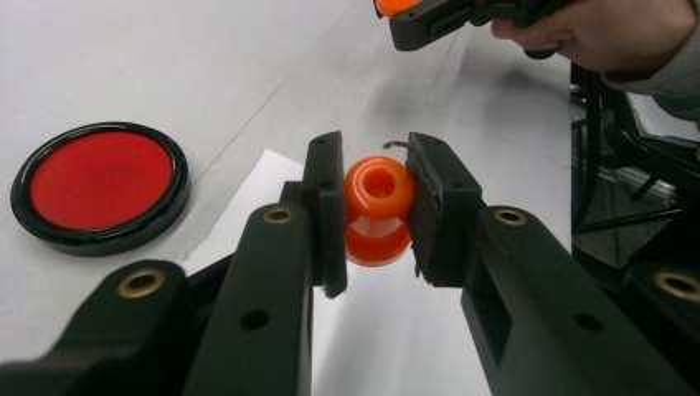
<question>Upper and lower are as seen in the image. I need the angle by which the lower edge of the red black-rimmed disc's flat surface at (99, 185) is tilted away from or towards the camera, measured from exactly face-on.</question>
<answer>37 degrees towards</answer>
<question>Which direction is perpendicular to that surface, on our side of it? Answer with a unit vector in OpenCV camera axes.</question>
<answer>(0.19, -0.55, -0.81)</answer>
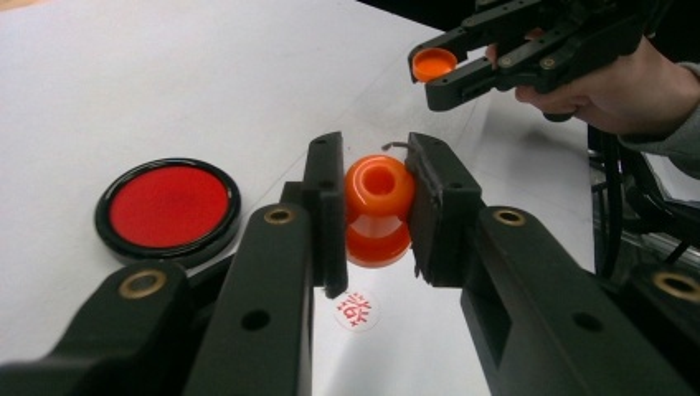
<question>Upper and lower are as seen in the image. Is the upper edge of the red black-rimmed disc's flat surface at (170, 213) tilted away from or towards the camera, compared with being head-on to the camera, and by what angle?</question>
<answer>41 degrees away</answer>
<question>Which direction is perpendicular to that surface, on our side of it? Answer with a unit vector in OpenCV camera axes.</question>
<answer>(0.18, -0.67, -0.72)</answer>
